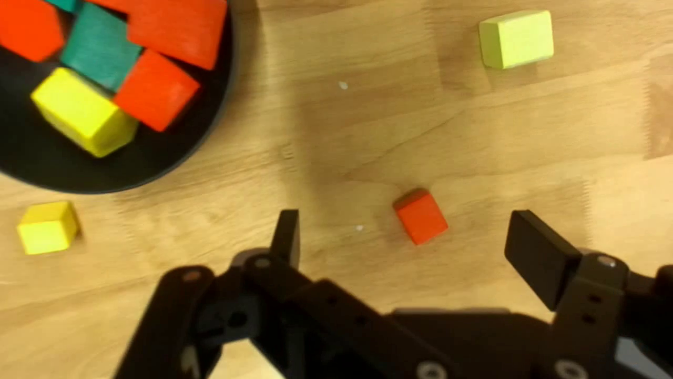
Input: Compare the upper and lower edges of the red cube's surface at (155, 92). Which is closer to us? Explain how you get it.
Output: Normal (right, down, forward): x=0.29, y=0.41, z=-0.86
Result: upper
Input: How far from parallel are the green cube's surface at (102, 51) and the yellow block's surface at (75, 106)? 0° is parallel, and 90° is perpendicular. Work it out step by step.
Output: Normal (right, down, forward): x=0.08, y=0.28, z=-0.96
Other normal: x=0.13, y=-0.08, z=-0.99
Result: 21 deg
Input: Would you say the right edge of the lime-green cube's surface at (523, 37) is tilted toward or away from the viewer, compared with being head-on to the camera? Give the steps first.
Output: Normal (right, down, forward): x=0.08, y=0.27, z=-0.96
Result: away
